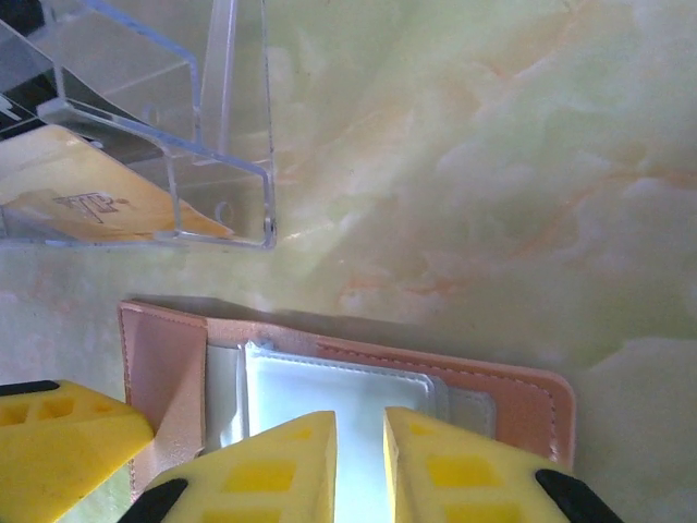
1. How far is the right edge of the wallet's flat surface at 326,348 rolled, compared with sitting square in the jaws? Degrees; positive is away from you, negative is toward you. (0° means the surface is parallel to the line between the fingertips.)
-32
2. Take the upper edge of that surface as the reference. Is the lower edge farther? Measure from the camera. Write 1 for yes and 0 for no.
1
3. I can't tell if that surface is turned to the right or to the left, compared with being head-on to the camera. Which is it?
to the left
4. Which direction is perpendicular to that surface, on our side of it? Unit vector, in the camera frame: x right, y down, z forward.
x=-0.54, y=0.08, z=-0.84
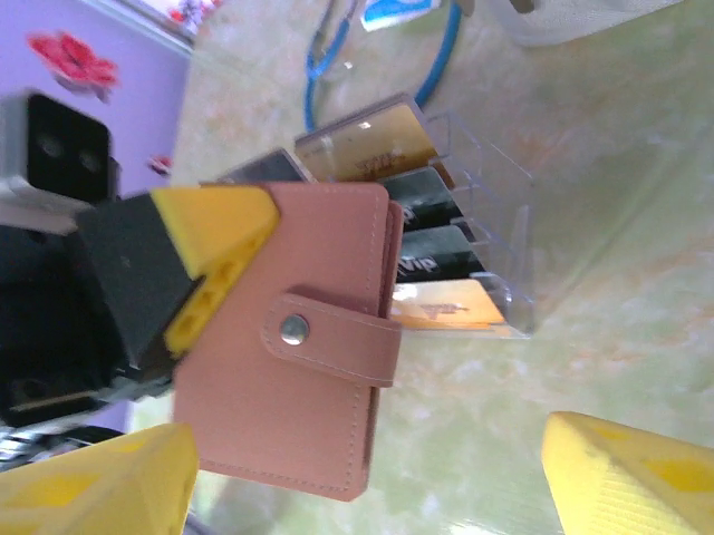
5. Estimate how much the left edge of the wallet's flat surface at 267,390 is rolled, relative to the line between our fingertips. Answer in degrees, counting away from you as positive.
15
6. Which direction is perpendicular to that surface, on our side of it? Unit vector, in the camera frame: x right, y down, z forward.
x=-0.28, y=-0.14, z=-0.95
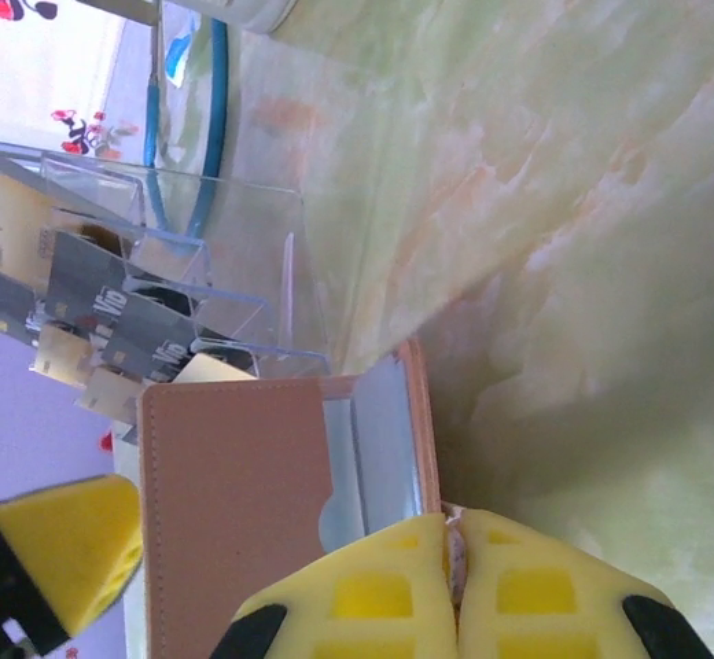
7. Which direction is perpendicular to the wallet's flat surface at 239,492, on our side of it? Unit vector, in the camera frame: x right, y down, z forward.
x=0.17, y=-0.28, z=-0.94
